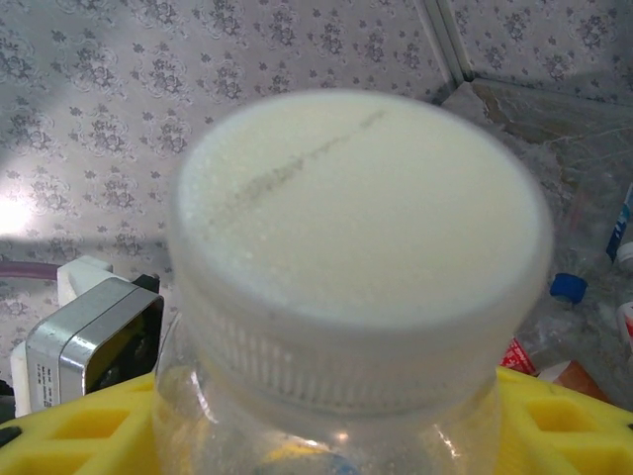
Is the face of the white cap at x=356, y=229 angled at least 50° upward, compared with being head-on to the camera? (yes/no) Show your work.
Normal (right, down, forward): (0.06, -0.56, -0.83)
Result: No.
